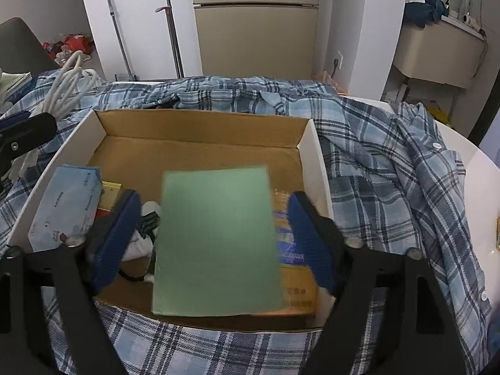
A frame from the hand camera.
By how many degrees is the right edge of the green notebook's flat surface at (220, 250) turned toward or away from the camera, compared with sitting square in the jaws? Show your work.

Normal (right, down, forward): [0.15, -0.57, -0.81]
Line between the fingertips: [0.99, -0.02, 0.16]
Result: Away by 2 degrees

